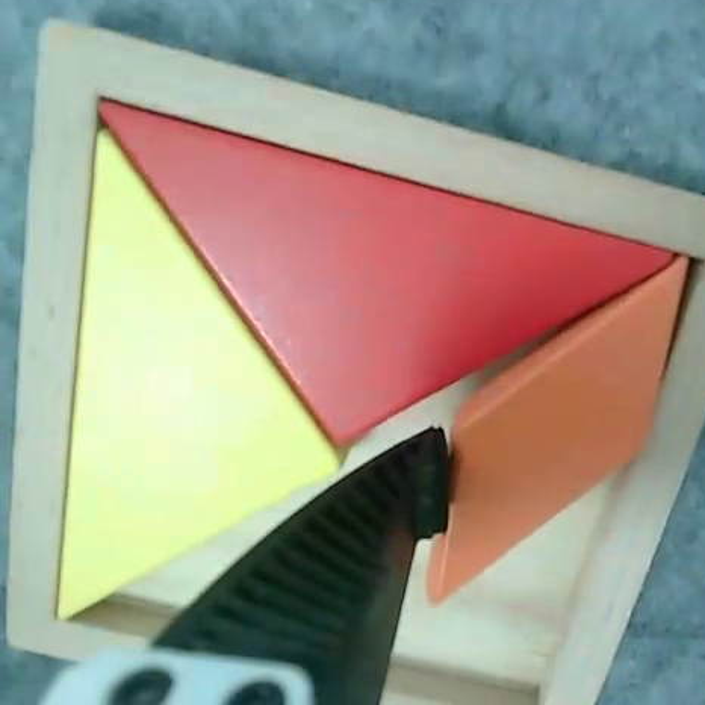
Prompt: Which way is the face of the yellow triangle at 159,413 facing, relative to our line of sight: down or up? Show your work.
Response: Normal (right, down, forward): (-0.21, 0.30, -0.93)
Result: down

